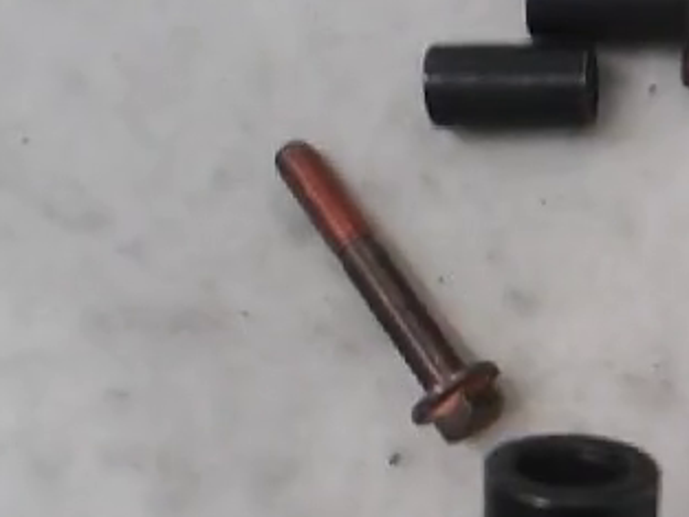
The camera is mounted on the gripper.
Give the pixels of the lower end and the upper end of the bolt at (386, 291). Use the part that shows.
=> (480, 430) and (287, 144)
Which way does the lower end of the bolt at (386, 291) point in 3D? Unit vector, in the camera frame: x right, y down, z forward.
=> [0.51, 0.78, -0.36]
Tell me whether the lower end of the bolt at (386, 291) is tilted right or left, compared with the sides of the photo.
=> right
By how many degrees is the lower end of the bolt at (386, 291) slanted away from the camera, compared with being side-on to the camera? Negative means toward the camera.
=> -19
